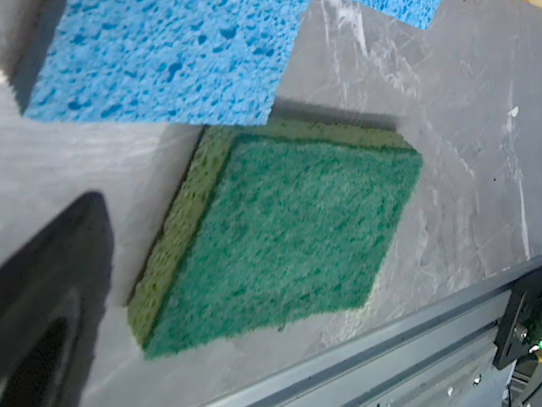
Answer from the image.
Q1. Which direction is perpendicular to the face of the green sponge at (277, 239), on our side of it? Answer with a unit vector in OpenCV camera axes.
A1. x=0.58, y=0.55, z=-0.60

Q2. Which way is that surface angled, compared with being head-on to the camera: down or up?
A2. down

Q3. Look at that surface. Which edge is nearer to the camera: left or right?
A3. left

